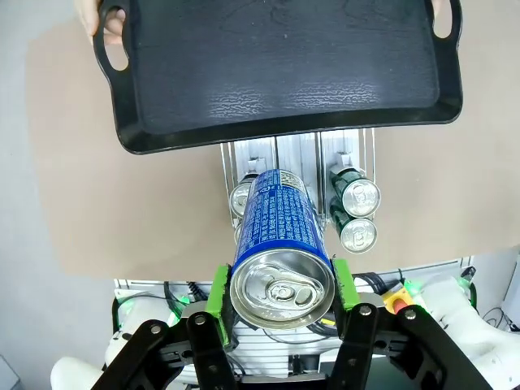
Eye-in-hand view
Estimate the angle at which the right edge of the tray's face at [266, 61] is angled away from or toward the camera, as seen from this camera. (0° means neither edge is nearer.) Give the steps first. Normal (right, down, forward): x=-0.08, y=0.31, z=-0.95
Result: 3 deg toward
